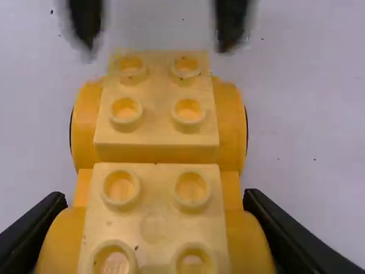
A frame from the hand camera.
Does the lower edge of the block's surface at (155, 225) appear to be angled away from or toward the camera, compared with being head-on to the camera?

toward the camera

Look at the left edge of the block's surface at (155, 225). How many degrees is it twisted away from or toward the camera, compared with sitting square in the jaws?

away from the camera by 1°

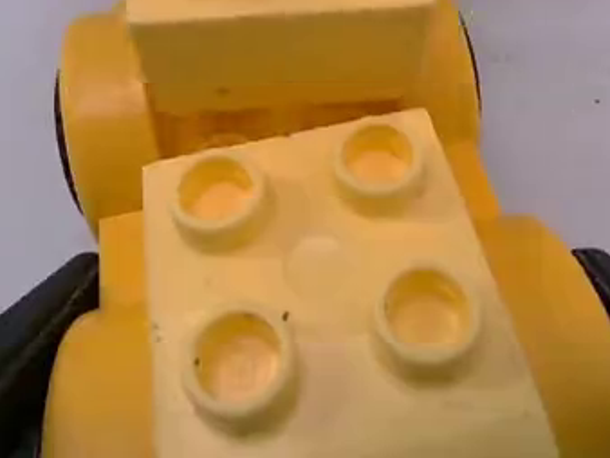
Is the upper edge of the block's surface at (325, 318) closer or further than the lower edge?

further

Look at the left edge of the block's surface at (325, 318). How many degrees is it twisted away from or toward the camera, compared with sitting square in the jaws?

toward the camera by 2°

